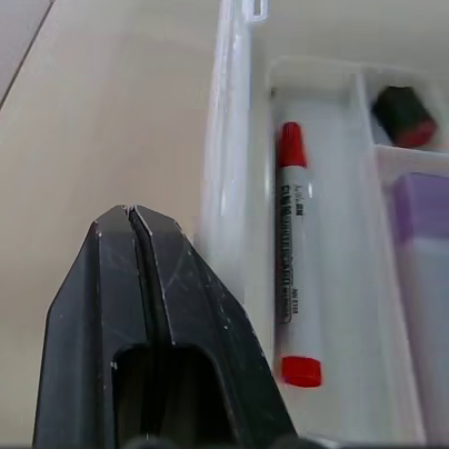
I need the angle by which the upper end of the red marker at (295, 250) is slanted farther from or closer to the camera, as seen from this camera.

farther by 26°

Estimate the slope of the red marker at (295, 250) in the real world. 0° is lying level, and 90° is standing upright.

5°

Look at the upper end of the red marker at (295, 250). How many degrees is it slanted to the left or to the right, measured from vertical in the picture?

left by 2°

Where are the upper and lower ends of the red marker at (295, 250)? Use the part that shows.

(290, 122) and (300, 385)

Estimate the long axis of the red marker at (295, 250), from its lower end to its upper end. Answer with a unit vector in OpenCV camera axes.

[0.05, -0.89, 0.46]

